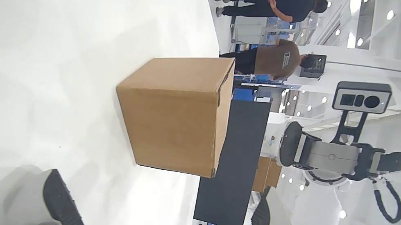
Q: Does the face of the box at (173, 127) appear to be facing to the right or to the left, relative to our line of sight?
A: To the left
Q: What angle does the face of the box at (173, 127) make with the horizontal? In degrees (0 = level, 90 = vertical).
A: 89°
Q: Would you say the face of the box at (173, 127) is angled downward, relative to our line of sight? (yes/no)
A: Yes
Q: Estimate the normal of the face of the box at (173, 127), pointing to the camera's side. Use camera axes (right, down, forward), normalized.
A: x=-0.21, y=0.40, z=-0.89
